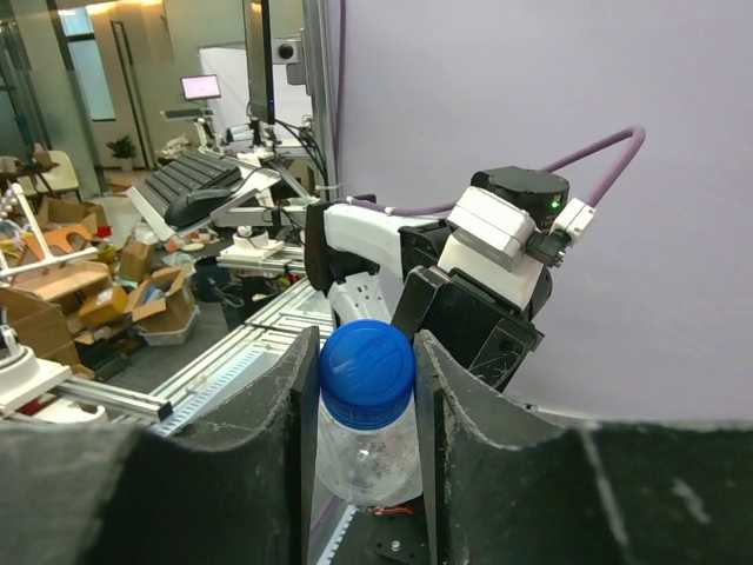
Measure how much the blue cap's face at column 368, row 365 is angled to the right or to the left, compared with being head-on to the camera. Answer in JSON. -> {"direction": "right", "degrees": 3}
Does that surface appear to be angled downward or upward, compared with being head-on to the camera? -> up
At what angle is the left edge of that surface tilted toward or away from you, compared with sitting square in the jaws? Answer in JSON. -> {"direction": "toward", "degrees": 3}
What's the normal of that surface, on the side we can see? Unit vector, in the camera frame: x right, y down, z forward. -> x=0.06, y=-0.42, z=-0.90
